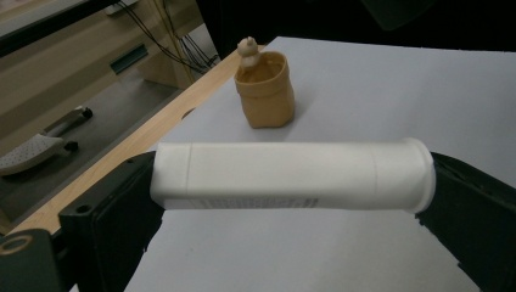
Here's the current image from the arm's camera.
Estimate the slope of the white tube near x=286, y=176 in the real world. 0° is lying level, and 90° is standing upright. 15°
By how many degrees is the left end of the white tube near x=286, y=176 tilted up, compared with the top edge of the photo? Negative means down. 0
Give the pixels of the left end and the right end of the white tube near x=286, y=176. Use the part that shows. x=151, y=175 and x=434, y=176
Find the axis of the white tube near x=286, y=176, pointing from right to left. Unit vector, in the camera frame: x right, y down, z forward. [-1.00, -0.01, -0.01]
